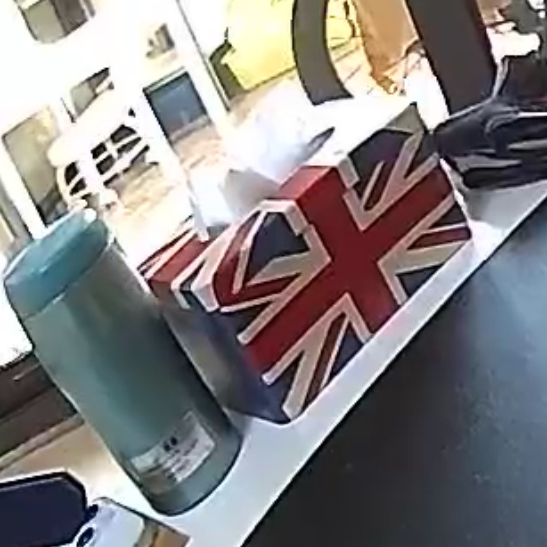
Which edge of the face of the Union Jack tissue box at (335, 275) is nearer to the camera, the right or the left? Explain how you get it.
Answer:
Normal (right, down, forward): [0.50, 0.08, -0.86]
Result: the left edge
